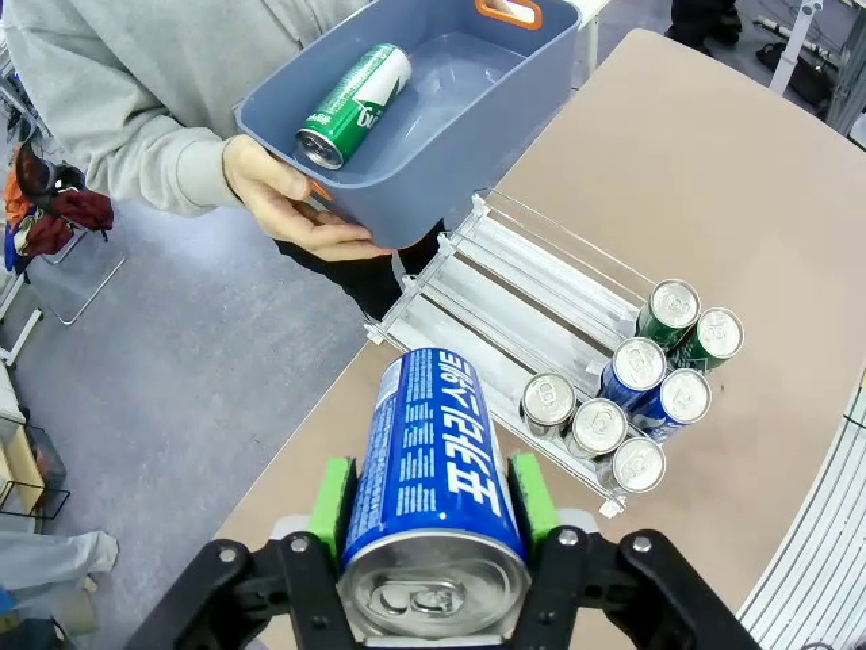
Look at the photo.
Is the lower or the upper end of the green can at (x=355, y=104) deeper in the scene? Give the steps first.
Ends: upper (x=399, y=48); lower (x=312, y=161)
Axis, lower to upper (right, down, forward): [0.47, -0.86, 0.20]
Result: upper
